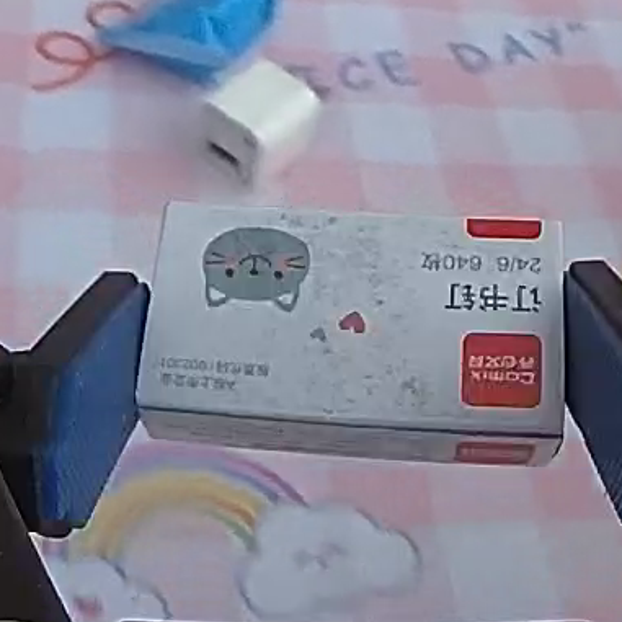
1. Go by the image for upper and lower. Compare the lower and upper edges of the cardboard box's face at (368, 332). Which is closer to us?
Lower.
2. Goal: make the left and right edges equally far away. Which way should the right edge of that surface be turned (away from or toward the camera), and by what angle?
Turn it 1° away from the camera.
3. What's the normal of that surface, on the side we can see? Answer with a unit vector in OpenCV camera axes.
(-0.06, -0.49, -0.87)
